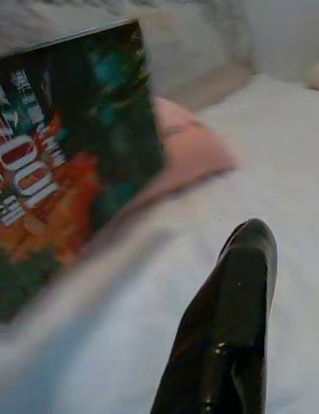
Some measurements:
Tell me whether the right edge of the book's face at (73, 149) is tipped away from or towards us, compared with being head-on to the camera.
Away from us
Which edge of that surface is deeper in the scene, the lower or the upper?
The lower edge
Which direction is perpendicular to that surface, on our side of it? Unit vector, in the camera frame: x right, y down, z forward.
x=0.82, y=0.29, z=-0.49
